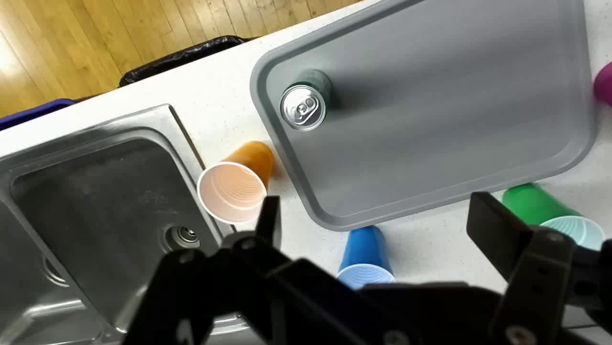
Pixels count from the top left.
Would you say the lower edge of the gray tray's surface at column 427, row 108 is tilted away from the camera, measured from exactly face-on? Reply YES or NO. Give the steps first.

Normal (right, down, forward): [-0.13, 0.44, -0.89]
Result: YES

